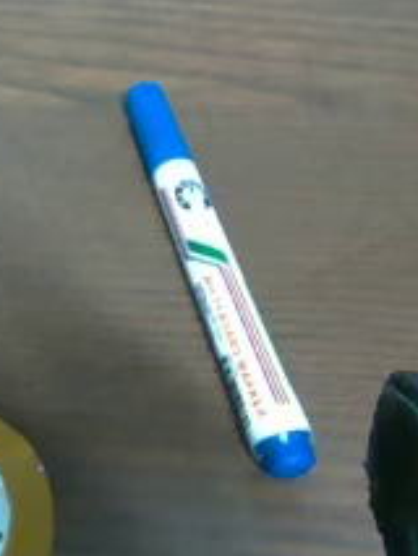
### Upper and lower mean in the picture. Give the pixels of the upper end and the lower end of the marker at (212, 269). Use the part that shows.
(137, 84) and (296, 477)

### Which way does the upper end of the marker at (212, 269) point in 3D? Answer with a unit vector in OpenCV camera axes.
x=-0.30, y=-0.82, z=0.49

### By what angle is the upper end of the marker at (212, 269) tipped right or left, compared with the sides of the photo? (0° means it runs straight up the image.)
22 degrees left

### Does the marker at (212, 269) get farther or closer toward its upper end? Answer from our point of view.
Farther

